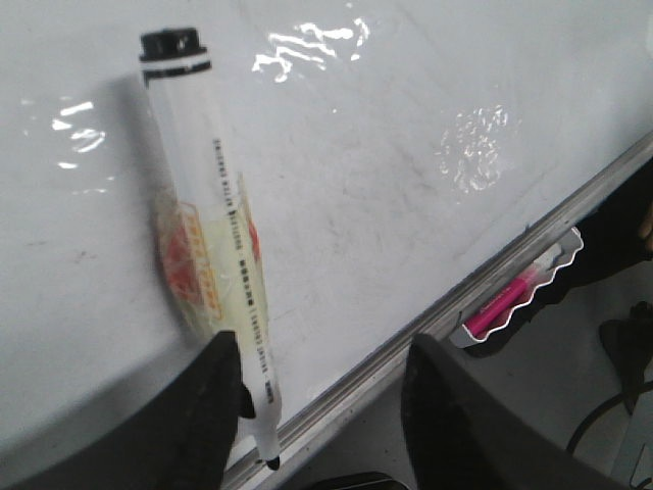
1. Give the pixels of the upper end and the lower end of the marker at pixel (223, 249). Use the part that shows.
(165, 29) and (279, 467)
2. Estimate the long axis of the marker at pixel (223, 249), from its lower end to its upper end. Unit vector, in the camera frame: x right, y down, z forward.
[-0.15, -0.89, -0.44]
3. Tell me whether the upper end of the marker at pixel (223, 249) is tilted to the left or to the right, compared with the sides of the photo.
Left.
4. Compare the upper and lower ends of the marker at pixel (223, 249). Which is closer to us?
Upper.
